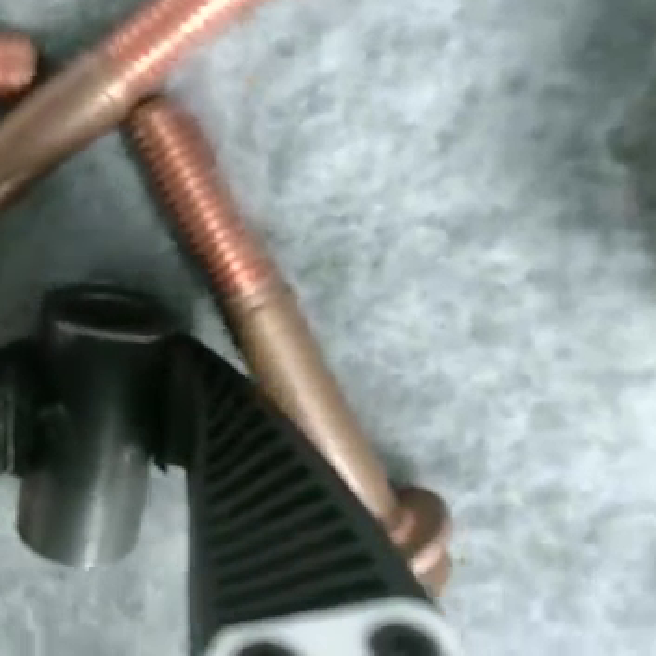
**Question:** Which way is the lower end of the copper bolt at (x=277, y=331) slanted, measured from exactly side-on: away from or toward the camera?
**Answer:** Away

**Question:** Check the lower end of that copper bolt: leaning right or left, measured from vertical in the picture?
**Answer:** Right

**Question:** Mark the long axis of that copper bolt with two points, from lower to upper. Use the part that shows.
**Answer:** (x=434, y=592) and (x=141, y=105)

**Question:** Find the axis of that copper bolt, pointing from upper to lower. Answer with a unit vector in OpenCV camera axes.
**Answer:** x=0.46, y=0.81, z=0.37

